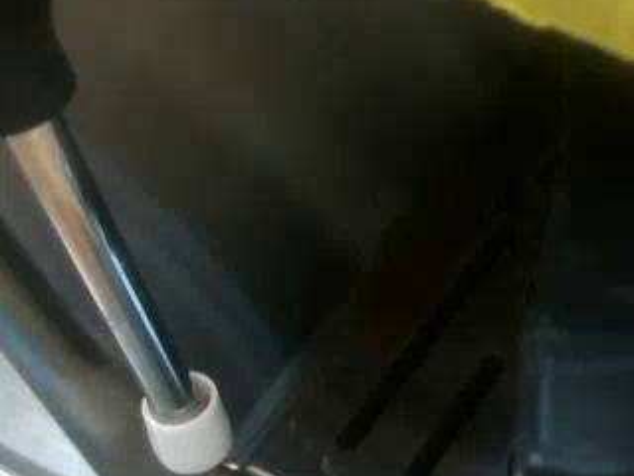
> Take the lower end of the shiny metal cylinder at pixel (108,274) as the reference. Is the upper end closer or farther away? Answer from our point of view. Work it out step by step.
Ends: upper (31,128); lower (181,412)
Axis, lower to upper (right, down, forward): (-0.17, -0.63, -0.75)
Result: closer
